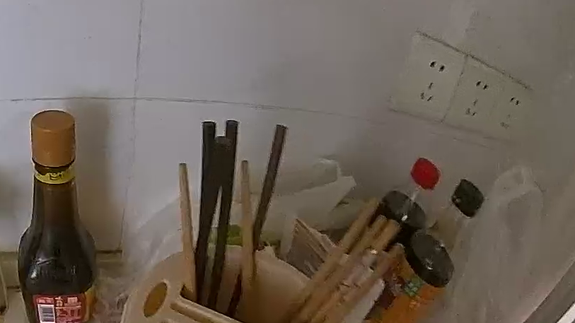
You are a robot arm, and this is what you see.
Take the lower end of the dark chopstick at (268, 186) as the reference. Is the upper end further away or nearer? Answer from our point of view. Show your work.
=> Ends: upper (281, 124); lower (252, 247)
Axis, lower to upper (right, down, forward): (0.25, -0.94, -0.24)
Result: Nearer.
